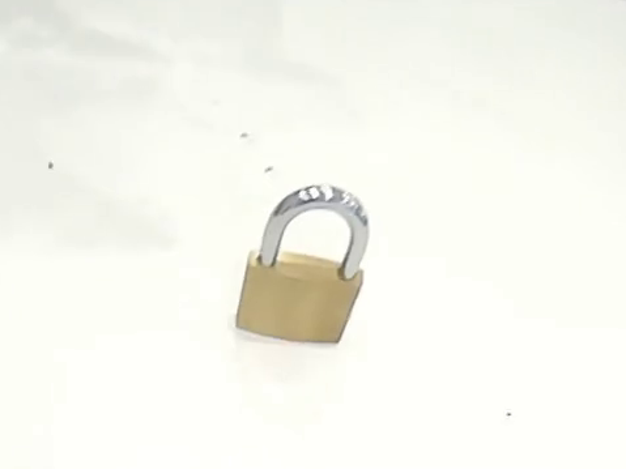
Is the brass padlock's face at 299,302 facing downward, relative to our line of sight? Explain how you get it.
Normal (right, down, forward): [0.02, 0.55, -0.84]
Result: yes
